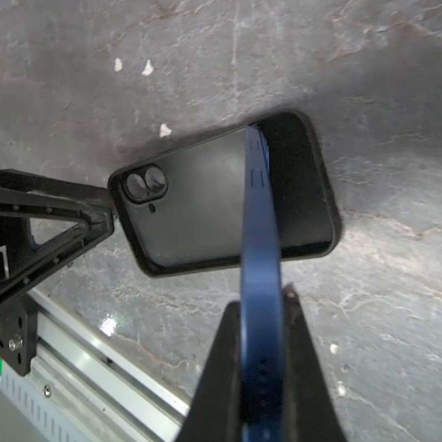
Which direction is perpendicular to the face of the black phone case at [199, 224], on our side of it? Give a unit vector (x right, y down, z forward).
[-0.60, 0.32, -0.74]
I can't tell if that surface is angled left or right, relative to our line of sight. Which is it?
Left
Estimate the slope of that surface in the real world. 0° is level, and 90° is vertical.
2°
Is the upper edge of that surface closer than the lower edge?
Yep
